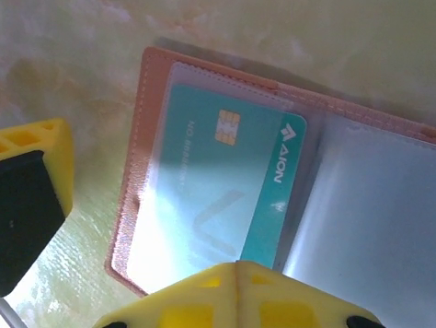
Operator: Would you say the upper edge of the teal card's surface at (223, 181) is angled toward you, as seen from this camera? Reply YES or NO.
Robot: YES
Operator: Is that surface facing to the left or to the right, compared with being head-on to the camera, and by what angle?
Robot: 32 degrees left
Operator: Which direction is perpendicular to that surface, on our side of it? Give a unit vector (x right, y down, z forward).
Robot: (-0.54, 0.13, -0.83)
